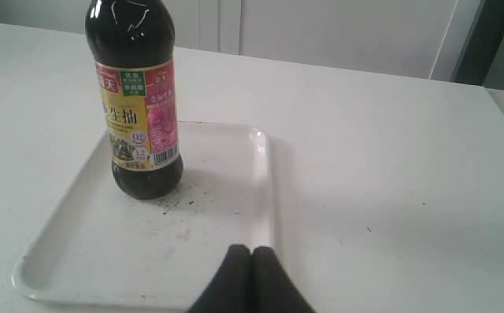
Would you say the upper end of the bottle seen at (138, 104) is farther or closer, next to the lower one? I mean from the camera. closer
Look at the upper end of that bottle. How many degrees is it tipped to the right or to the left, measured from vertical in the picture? 8 deg to the left
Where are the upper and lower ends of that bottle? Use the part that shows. (123, 0) and (151, 198)
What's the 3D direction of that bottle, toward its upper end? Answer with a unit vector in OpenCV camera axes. x=0.05, y=-0.83, z=-0.55
